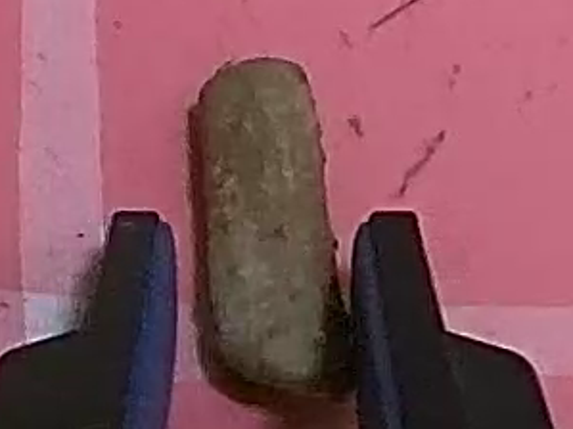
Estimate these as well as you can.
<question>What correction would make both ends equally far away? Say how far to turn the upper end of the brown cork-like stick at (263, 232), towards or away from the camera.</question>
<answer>turn it towards the camera by 25 degrees</answer>
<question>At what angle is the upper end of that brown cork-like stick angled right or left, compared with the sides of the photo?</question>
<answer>left by 4 degrees</answer>
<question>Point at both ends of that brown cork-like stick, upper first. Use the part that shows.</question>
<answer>(250, 58) and (277, 405)</answer>
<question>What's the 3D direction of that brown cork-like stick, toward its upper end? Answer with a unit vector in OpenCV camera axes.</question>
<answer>(-0.08, -0.90, 0.42)</answer>
